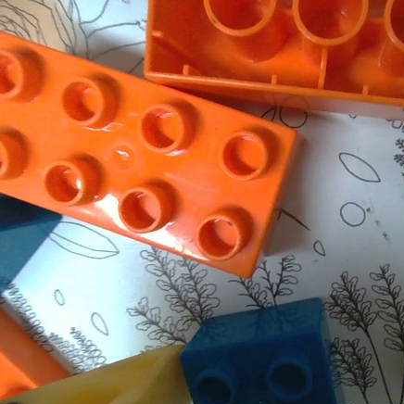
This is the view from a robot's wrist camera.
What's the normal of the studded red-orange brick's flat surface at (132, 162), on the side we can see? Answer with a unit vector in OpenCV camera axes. x=-0.34, y=0.10, z=-0.94
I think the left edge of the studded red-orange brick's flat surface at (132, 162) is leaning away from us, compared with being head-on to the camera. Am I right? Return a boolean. True
